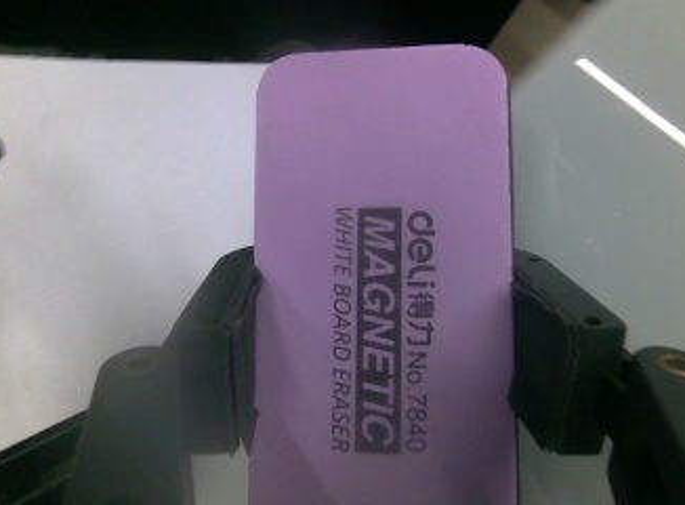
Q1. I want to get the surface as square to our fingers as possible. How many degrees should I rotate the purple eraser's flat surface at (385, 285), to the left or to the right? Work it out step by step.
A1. Normal (right, down, forward): x=-0.11, y=-0.05, z=-0.99
Fingers: x=-0.02, y=-0.31, z=0.95
Result: Turn it 8° to the right.

